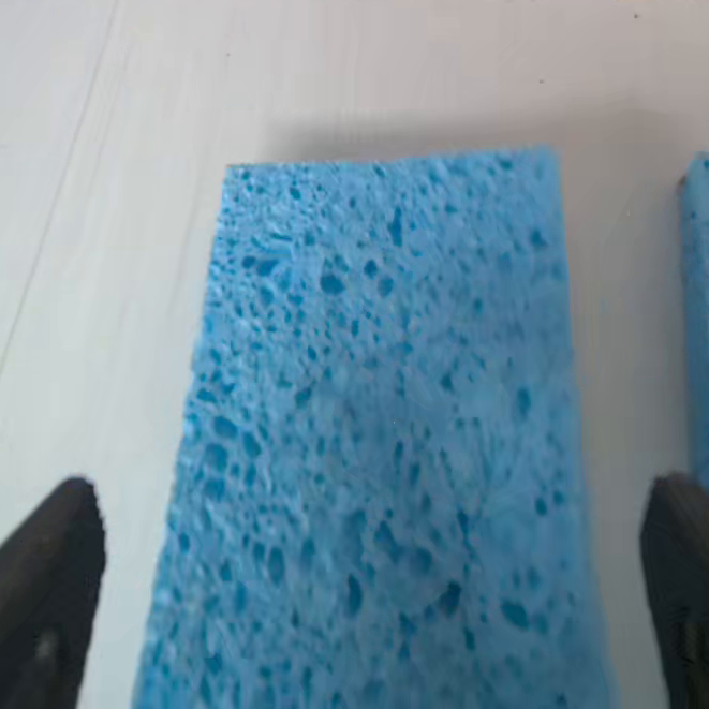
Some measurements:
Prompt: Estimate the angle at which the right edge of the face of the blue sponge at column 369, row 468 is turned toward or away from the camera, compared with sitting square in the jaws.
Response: 2° toward

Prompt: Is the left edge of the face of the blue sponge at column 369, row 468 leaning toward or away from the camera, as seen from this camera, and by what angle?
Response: 2° away

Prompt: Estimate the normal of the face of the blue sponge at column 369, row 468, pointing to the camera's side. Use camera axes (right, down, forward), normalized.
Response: [-0.05, -0.26, -0.97]

